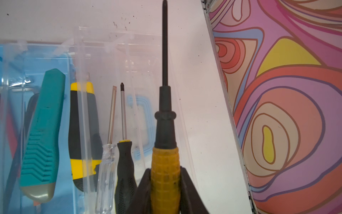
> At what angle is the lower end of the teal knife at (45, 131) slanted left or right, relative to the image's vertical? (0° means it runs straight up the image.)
Left by 10°.
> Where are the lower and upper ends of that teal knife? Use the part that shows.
(32, 206) and (55, 68)
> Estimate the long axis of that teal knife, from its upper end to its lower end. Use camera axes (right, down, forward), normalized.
[0.09, 0.96, -0.26]
